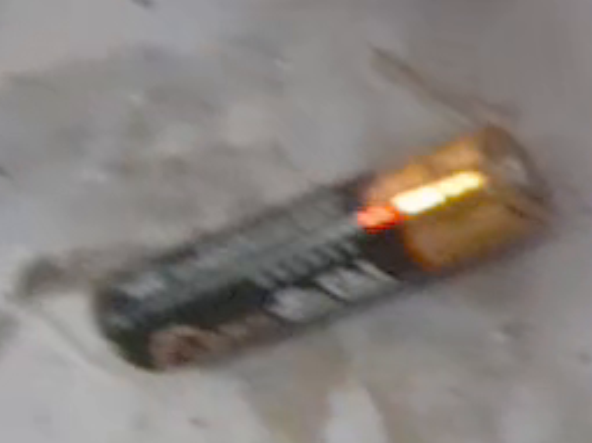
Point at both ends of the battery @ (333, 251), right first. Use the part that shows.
(536, 171) and (107, 339)
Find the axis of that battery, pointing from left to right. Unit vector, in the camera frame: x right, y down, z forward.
x=0.76, y=-0.38, z=-0.52
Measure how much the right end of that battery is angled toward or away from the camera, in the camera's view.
Toward by 31°.
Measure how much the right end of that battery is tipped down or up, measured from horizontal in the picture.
Up by 21°.
